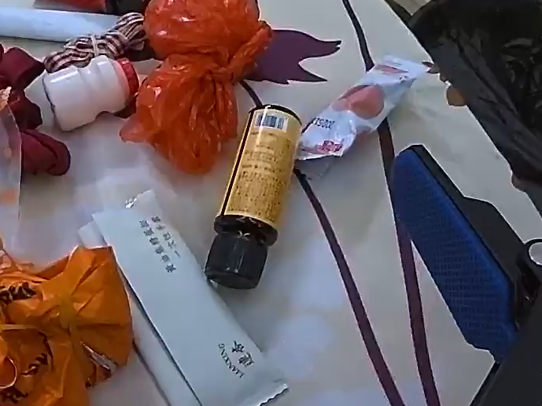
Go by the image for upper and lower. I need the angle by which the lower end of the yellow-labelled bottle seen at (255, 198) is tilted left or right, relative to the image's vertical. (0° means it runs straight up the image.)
15 degrees left.

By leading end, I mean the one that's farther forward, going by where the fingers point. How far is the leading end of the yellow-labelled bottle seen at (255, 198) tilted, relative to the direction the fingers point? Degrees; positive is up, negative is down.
32

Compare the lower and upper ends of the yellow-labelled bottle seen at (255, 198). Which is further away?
The upper end.

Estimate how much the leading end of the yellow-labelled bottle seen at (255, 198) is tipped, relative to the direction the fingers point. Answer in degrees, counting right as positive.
20

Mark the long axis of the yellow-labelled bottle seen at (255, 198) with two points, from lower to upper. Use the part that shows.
(229, 288) and (278, 106)

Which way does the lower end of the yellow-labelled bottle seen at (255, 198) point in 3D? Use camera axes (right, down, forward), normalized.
x=-0.21, y=0.90, z=-0.37

